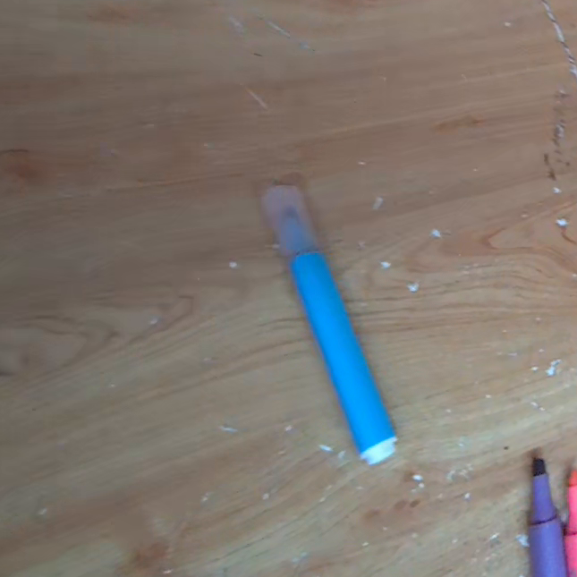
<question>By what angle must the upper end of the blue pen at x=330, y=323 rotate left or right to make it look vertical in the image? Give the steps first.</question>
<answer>Ends: upper x=277, y=184; lower x=382, y=460
Result: Turn it 21° right</answer>
